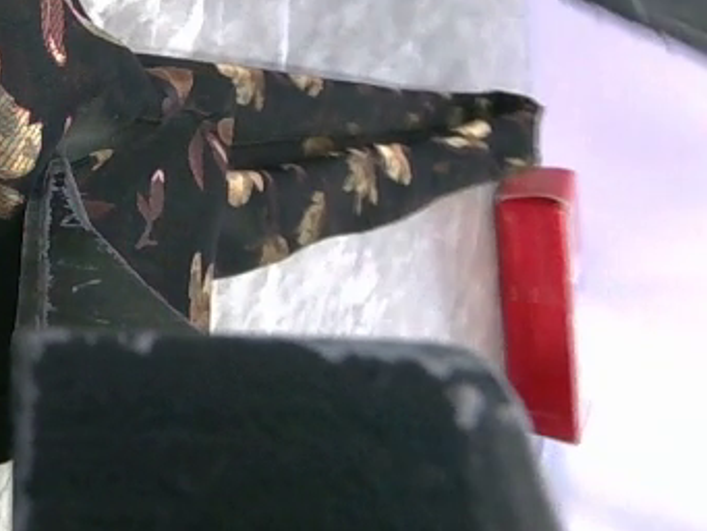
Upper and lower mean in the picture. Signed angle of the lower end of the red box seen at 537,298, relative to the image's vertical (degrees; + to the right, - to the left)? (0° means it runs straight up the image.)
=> 3
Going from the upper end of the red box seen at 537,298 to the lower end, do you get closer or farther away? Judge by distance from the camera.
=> Farther away.
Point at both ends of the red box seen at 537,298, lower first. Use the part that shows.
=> 544,437 and 531,169
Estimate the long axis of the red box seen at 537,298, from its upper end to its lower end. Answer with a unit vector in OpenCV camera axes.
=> (0.07, 0.85, 0.52)
